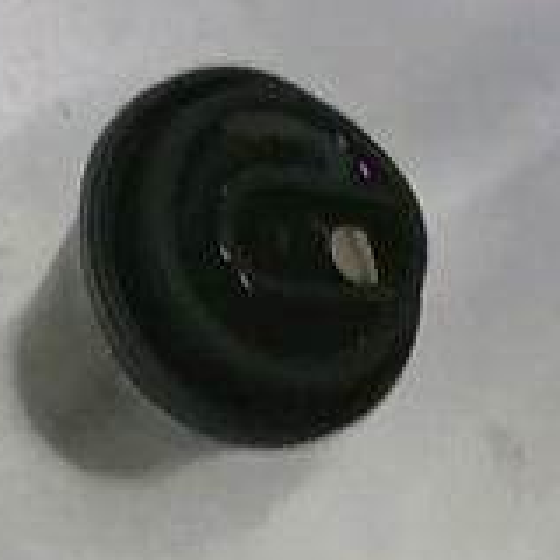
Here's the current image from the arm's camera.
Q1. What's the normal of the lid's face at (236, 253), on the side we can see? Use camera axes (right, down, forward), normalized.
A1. [0.53, -0.32, -0.78]

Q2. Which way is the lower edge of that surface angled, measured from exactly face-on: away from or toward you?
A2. Toward.

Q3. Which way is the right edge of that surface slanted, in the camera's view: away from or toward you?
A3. Away.

